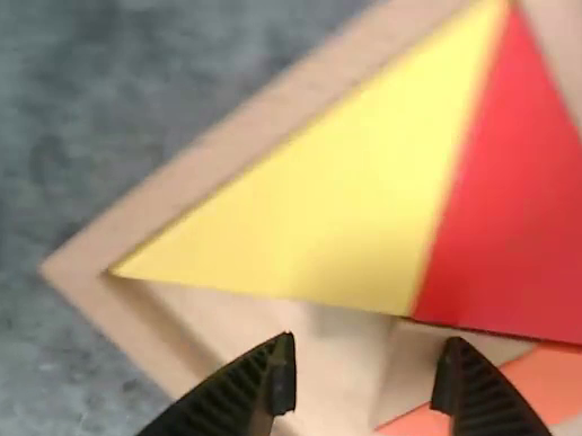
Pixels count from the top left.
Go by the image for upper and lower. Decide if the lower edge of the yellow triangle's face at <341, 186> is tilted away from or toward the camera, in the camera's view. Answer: away from the camera
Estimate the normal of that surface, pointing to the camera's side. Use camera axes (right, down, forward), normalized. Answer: (-0.10, 0.34, -0.93)
